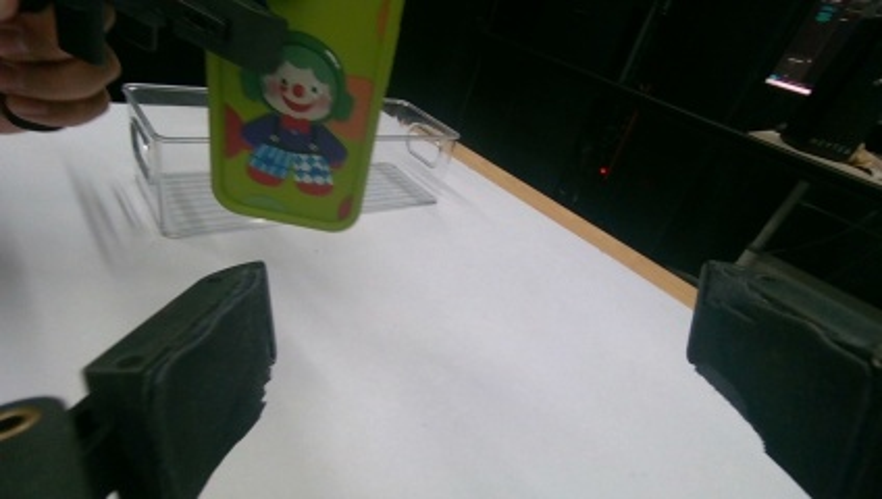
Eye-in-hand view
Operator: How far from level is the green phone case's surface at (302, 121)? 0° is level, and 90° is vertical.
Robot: 85°.
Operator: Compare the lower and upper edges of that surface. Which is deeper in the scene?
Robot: The lower edge.
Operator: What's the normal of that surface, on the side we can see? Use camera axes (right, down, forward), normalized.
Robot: x=0.05, y=0.60, z=-0.80
